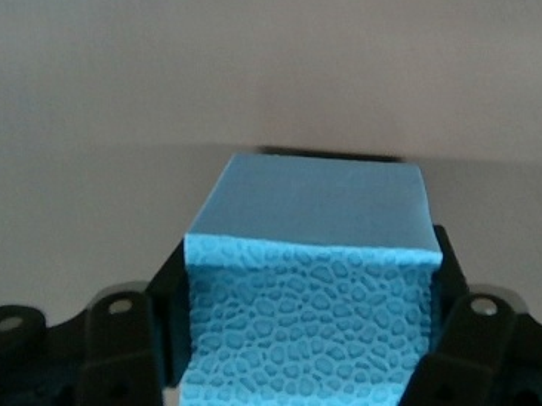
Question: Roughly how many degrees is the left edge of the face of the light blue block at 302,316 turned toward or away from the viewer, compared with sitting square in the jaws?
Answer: 2° toward the viewer

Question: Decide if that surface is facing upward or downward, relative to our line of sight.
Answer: downward

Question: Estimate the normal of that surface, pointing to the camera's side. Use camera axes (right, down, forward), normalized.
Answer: [-0.10, 0.26, -0.96]

